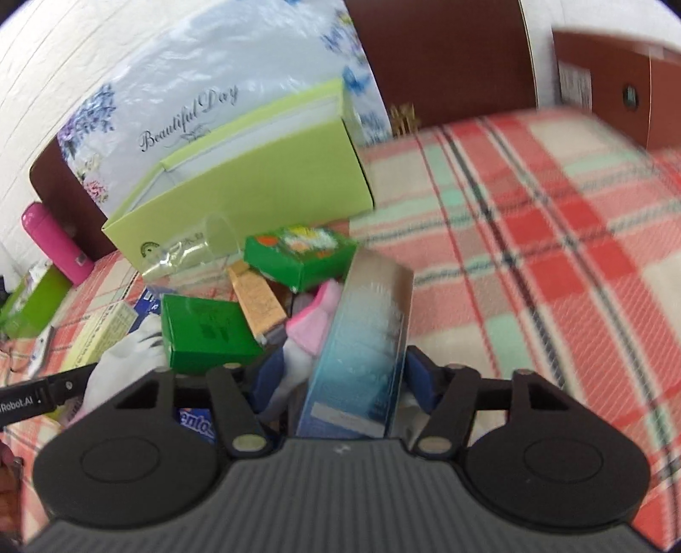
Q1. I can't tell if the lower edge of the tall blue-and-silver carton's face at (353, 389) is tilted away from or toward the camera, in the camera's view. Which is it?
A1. Toward.

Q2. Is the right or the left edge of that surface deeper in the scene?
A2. Right.

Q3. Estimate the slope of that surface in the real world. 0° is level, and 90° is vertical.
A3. 32°.

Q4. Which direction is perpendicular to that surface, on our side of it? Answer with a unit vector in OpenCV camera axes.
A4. [0.20, -0.55, -0.81]

